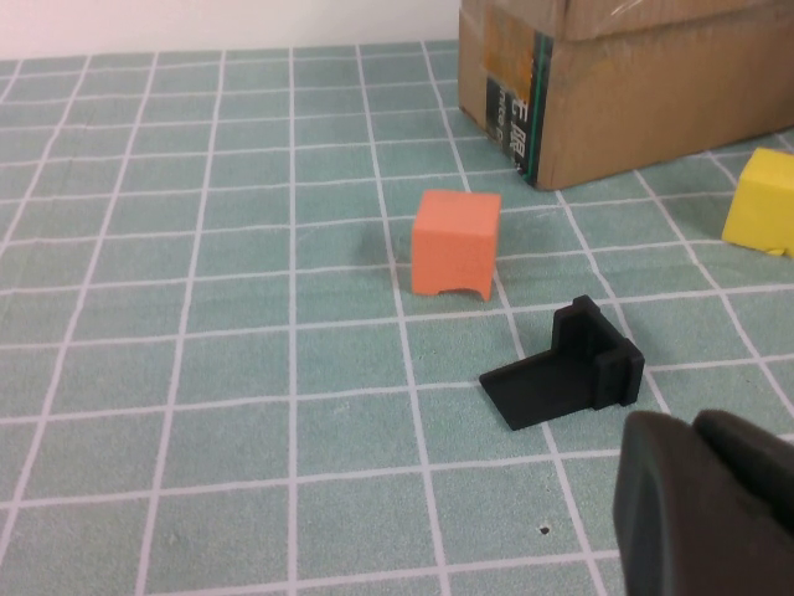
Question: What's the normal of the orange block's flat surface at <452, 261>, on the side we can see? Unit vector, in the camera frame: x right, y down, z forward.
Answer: [-0.14, 0.62, -0.77]

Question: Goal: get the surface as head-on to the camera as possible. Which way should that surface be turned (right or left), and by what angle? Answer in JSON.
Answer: {"turn": "right", "degrees": 6}

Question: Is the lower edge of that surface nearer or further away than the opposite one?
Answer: Further away

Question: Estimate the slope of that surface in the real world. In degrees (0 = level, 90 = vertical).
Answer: 88 degrees

